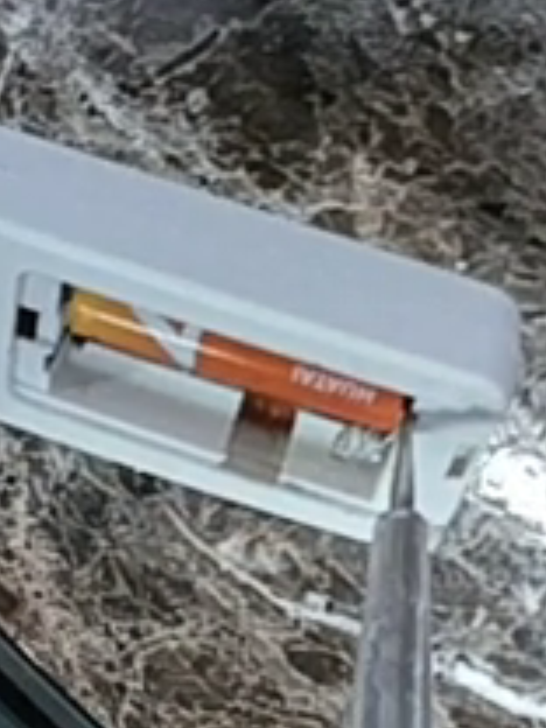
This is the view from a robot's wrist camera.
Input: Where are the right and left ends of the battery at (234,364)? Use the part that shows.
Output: (406,417) and (63,308)
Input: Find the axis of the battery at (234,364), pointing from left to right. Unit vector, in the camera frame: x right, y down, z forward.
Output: [0.95, 0.30, -0.03]
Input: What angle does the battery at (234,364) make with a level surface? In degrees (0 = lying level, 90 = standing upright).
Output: 23°
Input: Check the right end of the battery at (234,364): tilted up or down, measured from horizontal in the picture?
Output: down
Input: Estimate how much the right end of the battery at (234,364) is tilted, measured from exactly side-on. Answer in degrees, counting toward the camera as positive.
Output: 3
